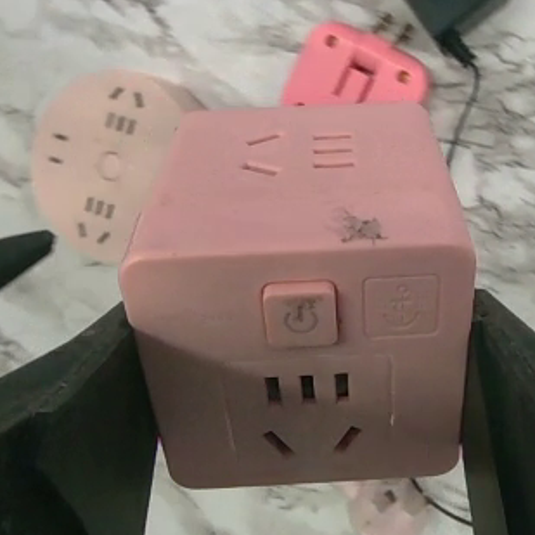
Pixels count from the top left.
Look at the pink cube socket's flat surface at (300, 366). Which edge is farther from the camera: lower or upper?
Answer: lower
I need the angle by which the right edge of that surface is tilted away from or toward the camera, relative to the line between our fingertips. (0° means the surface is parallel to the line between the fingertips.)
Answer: 3° away
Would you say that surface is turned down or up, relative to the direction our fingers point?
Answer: up
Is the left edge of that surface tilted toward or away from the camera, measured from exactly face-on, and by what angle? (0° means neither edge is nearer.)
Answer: 0°
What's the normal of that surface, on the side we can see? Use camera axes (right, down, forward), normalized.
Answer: [-0.05, 0.54, -0.84]
